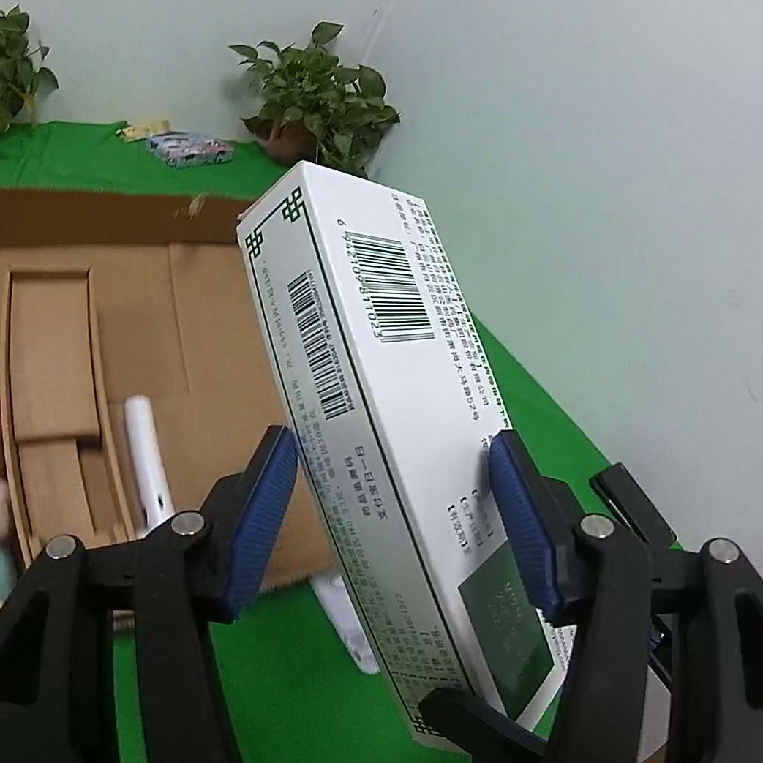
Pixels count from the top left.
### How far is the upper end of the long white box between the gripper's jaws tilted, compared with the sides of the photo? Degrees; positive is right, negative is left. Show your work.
Ends: upper column 317, row 159; lower column 485, row 735
Result: -16

